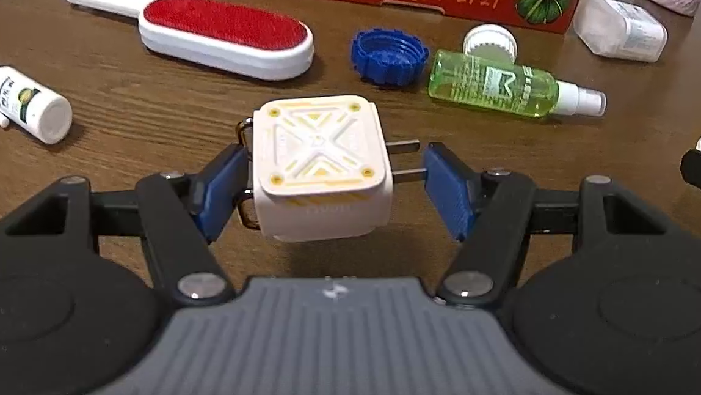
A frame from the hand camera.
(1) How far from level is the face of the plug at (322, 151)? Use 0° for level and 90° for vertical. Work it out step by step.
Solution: Normal (right, down, forward): [0.05, -0.54, -0.84]
Up: [0.13, -0.65, -0.75]
Result: 9 degrees
